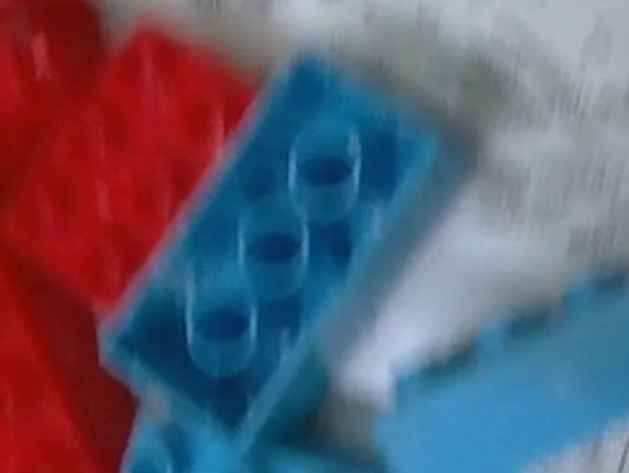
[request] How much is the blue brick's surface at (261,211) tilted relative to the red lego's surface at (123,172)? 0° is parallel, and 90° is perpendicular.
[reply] 2 degrees
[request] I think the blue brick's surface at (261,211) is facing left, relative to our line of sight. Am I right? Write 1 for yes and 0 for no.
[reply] 1
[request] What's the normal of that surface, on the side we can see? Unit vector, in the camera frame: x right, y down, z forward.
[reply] x=-0.47, y=0.00, z=-0.88
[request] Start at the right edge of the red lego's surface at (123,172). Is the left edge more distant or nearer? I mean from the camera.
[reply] more distant
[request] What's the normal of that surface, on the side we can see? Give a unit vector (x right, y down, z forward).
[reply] x=-0.44, y=0.00, z=-0.90
